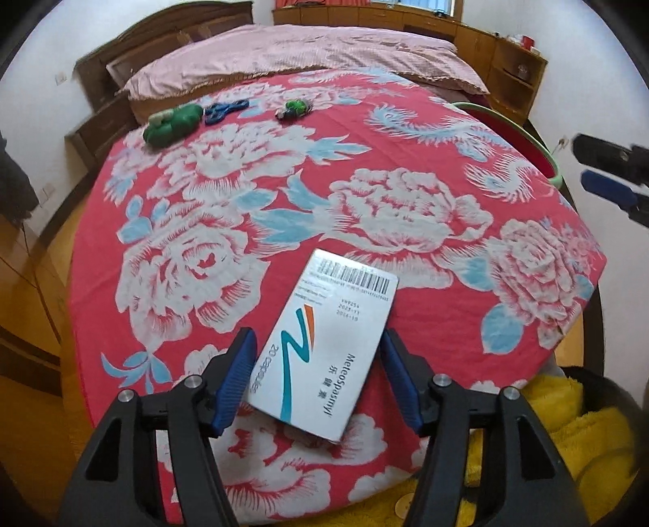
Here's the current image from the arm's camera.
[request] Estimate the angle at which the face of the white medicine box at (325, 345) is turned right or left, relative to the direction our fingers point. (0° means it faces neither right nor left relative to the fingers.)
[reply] 5 degrees left
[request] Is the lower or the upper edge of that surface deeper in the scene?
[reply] upper
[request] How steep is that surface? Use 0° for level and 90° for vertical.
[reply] 1 degree
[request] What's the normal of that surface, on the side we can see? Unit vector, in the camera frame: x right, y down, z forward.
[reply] x=-0.04, y=-0.51, z=-0.86
